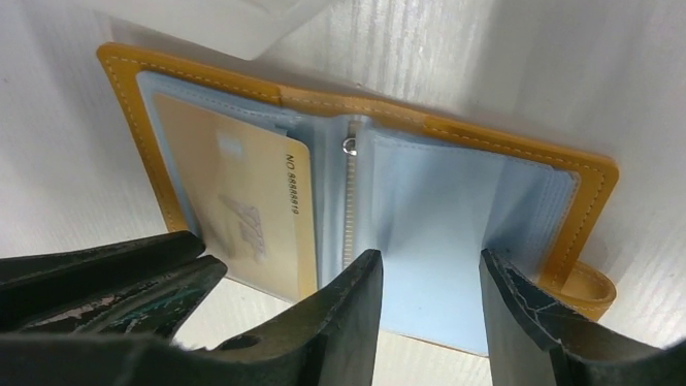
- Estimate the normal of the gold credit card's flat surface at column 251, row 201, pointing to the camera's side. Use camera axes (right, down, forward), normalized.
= (-0.41, 0.58, -0.70)
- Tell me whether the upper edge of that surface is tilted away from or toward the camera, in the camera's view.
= Toward.
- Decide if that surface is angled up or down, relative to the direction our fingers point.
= Up.
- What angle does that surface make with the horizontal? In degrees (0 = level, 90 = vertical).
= 3°.
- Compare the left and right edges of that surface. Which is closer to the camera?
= Right.
